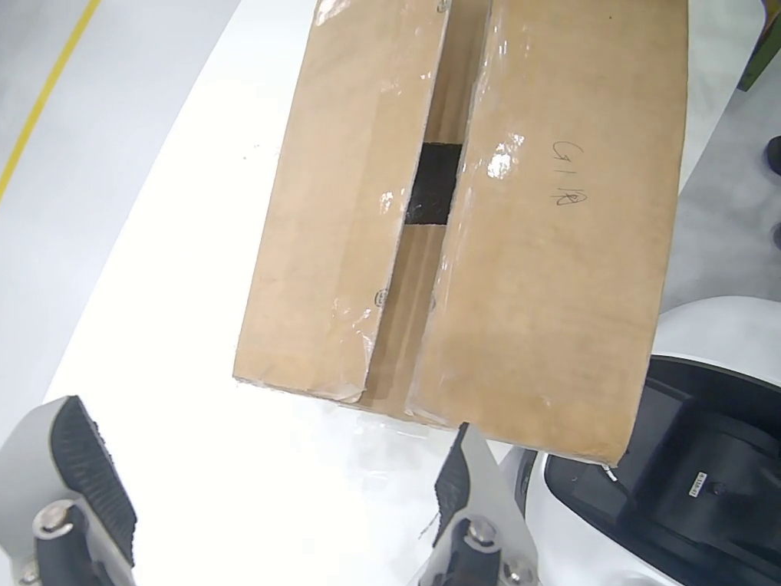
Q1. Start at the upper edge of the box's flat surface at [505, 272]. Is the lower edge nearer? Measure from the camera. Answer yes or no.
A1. Yes

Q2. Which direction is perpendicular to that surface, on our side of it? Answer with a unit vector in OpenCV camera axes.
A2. x=-0.13, y=-0.33, z=-0.93

